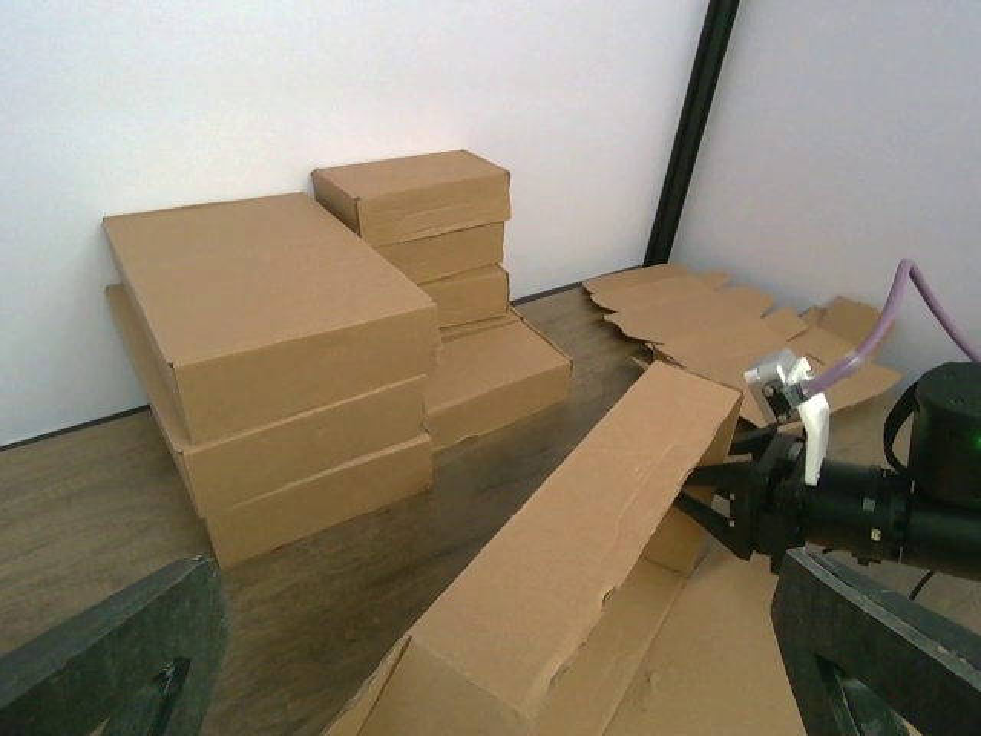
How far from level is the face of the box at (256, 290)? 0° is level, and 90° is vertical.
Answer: 2 deg
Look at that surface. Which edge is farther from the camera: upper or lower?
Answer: the upper edge
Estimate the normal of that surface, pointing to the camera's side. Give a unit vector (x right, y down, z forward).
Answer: x=0.08, y=-0.82, z=-0.57
